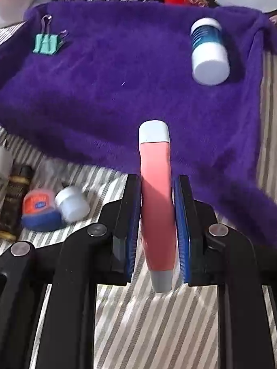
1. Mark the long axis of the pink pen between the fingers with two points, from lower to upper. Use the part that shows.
(162,292) and (153,120)
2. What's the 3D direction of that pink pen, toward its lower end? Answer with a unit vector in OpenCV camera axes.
(0.03, 0.99, -0.16)
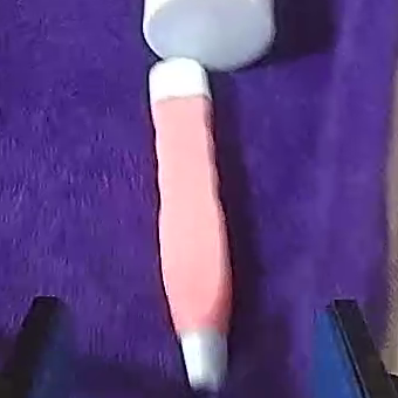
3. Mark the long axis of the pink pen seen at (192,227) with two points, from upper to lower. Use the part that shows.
(176,61) and (208,393)
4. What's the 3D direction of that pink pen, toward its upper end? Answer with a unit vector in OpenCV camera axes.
(-0.09, -0.89, 0.44)
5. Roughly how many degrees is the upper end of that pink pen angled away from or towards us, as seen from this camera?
away by 26 degrees
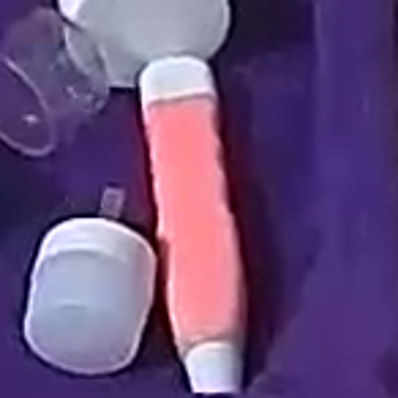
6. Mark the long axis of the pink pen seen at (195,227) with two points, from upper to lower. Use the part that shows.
(175,60) and (216,395)
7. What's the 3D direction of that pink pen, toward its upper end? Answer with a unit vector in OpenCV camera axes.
(-0.09, -0.75, 0.65)
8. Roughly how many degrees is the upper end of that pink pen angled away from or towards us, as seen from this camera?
away by 40 degrees
